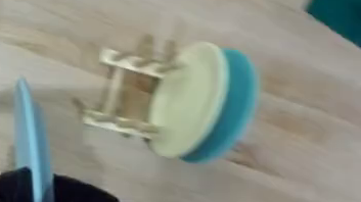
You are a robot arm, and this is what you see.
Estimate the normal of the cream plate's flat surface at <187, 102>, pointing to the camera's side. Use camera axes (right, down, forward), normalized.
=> (-0.82, -0.28, -0.49)
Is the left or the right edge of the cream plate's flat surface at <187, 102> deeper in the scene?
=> Left.
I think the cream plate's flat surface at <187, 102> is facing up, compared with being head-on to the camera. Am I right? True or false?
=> True.
